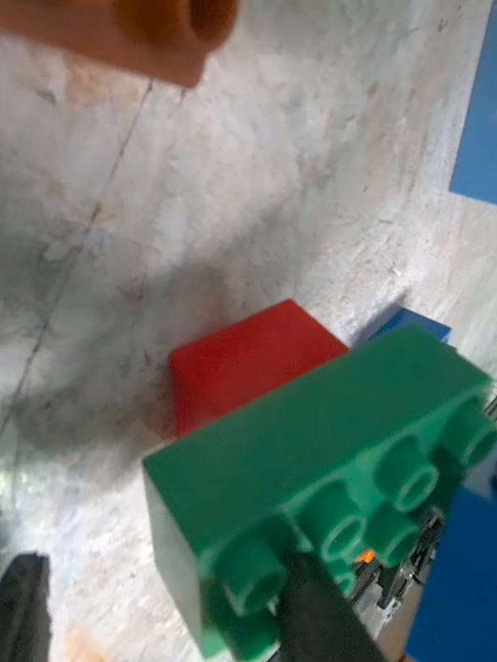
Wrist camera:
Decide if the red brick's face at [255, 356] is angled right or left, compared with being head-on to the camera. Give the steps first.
Normal (right, down, forward): [0.28, -0.71, -0.64]
Result: right
